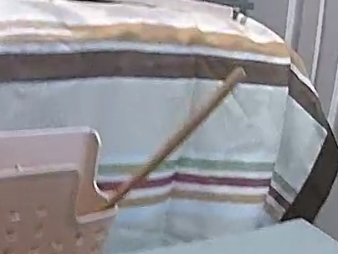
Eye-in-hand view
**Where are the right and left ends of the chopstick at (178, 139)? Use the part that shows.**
(243, 70) and (108, 204)

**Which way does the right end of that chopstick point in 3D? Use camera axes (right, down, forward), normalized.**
x=0.73, y=-0.68, z=-0.06

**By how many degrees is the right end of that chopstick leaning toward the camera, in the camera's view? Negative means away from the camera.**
4

